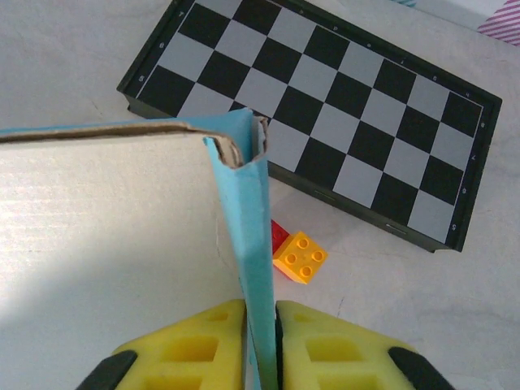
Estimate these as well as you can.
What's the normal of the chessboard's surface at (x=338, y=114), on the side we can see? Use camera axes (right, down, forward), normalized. (0.15, -0.20, -0.97)
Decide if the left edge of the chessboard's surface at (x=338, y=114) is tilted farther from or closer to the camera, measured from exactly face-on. Closer to the camera.
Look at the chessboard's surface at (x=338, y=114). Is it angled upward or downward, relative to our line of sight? Upward.
